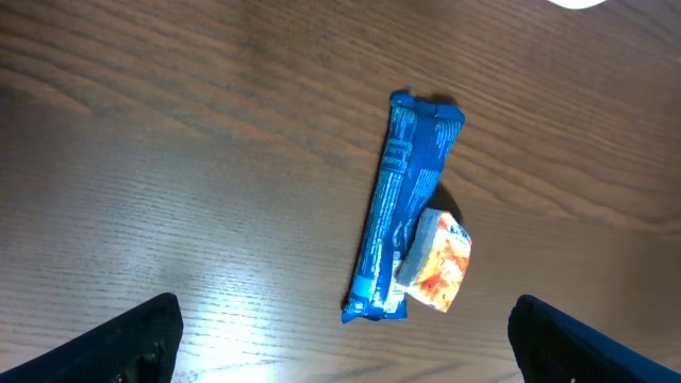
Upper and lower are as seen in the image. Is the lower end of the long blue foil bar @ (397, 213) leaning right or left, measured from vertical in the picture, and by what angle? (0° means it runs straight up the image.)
16 degrees left.
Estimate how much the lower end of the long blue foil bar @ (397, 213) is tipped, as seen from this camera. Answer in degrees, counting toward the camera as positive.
-8
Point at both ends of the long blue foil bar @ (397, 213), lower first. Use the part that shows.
(362, 329) and (430, 99)
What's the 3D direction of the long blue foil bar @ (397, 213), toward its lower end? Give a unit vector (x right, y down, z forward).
x=-0.26, y=0.96, z=0.11
